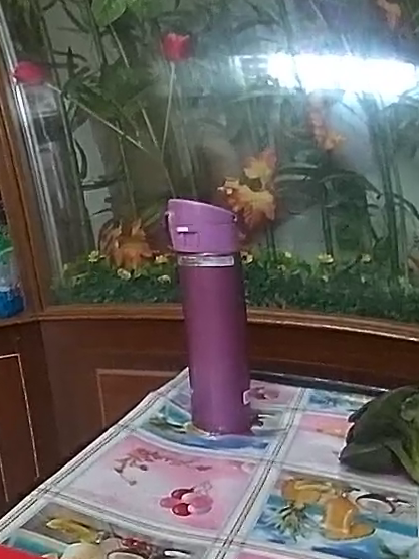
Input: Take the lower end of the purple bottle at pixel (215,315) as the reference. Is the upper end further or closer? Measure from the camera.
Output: Closer.
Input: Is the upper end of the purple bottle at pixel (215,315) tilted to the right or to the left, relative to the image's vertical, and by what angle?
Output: 5 degrees to the left.
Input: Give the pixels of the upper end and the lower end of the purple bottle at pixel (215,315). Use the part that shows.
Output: (200,198) and (221,433)
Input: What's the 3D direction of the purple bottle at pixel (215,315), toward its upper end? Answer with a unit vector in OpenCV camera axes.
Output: x=-0.06, y=-0.99, z=-0.11
